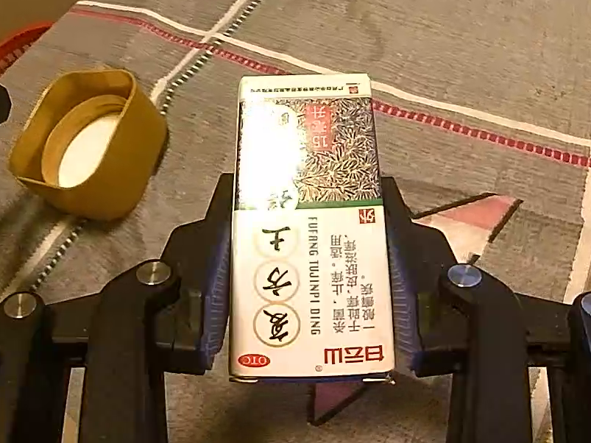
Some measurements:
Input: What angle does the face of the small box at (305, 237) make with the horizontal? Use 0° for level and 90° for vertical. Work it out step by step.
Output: Normal (right, down, forward): (-0.02, -0.26, -0.97)
Up: (-0.21, -0.41, -0.89)
Result: 14 deg
